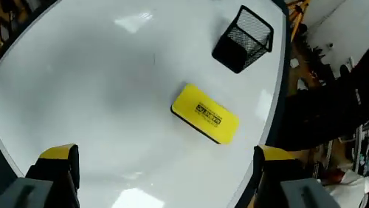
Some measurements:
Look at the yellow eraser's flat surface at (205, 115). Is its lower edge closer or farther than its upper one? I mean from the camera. closer
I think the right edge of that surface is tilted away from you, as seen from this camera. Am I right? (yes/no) yes
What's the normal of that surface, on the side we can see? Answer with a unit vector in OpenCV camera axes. x=0.24, y=-0.21, z=-0.95
